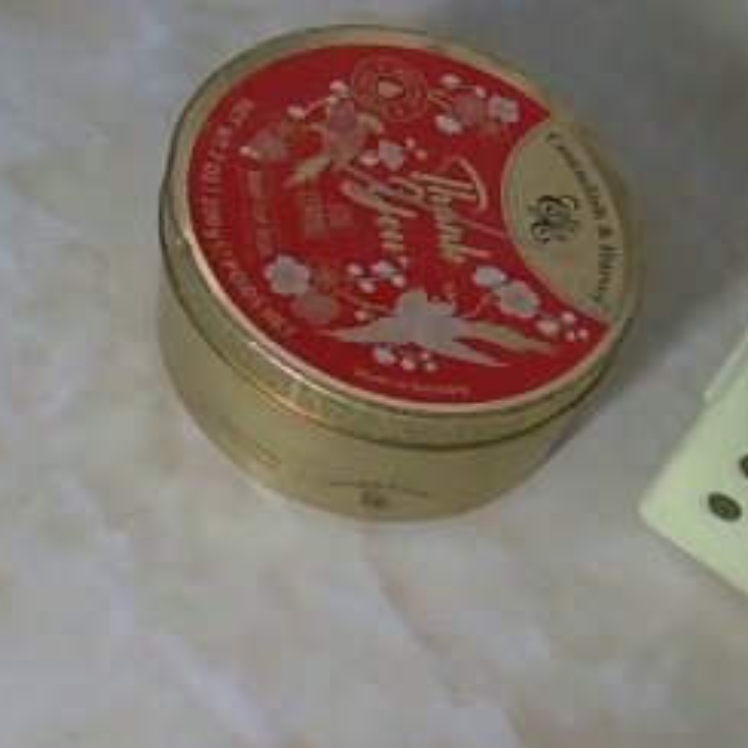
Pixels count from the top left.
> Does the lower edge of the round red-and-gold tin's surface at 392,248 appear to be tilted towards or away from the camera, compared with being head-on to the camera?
Towards the camera.
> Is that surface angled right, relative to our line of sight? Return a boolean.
True
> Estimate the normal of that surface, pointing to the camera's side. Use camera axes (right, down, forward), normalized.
(0.22, -0.58, -0.79)
